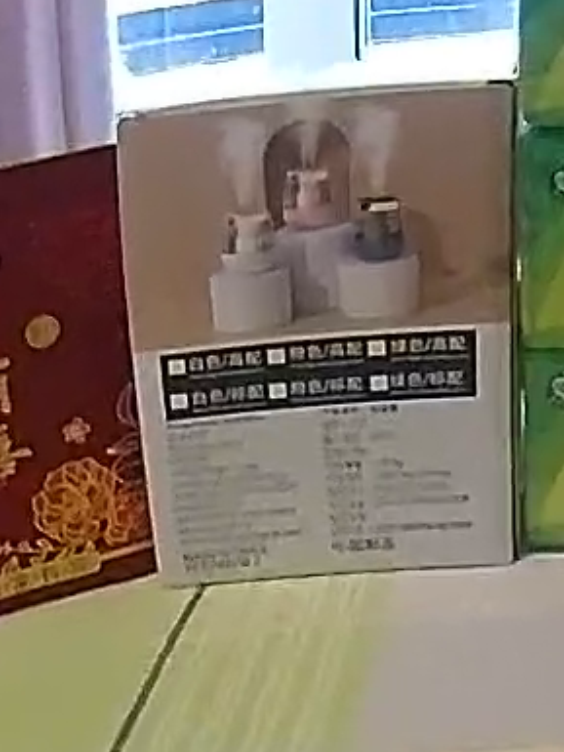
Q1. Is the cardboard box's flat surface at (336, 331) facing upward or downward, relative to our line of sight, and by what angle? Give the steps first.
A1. Normal (right, down, forward): (-0.15, 0.23, -0.96)
Result: downward by 11°

